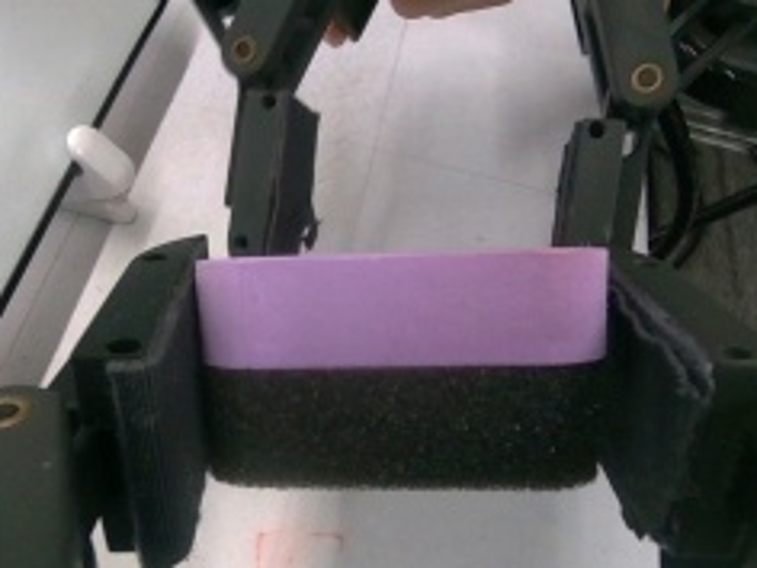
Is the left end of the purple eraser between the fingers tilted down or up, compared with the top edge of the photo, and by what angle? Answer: 1° down
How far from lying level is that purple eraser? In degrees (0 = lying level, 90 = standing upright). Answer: 13°
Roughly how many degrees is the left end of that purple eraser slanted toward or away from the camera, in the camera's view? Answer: 2° away
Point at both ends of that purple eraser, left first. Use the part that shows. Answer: (198, 319) and (608, 309)
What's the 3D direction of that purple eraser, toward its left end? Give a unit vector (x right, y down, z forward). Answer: [-1.00, 0.03, 0.05]
